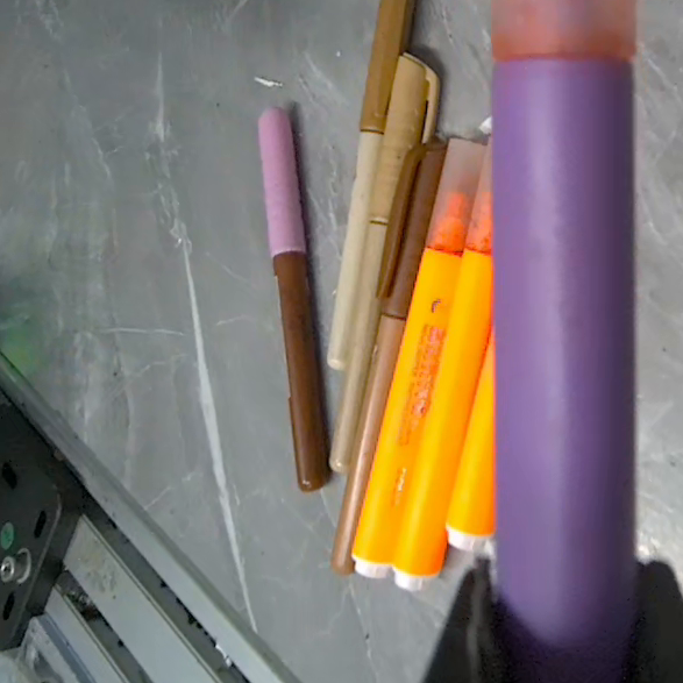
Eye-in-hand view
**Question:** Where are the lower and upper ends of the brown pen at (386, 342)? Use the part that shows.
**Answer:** (339, 574) and (428, 138)

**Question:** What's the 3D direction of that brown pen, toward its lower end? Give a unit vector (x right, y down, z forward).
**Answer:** [-0.19, 0.97, 0.17]

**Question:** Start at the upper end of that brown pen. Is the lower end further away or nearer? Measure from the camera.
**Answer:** further away

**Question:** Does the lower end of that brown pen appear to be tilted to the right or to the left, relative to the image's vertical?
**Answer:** left

